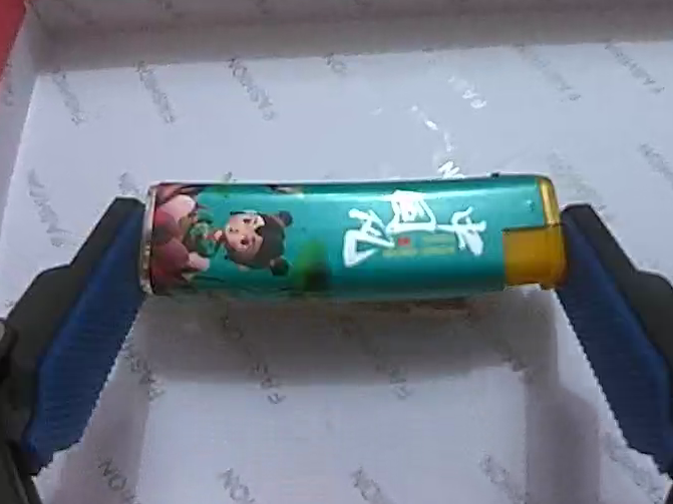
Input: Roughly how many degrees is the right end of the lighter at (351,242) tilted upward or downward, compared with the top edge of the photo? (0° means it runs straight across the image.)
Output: Up by 1°
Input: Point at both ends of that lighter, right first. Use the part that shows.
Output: (563,229) and (138,239)
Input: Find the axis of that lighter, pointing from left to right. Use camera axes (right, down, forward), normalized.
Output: [1.00, -0.02, -0.02]
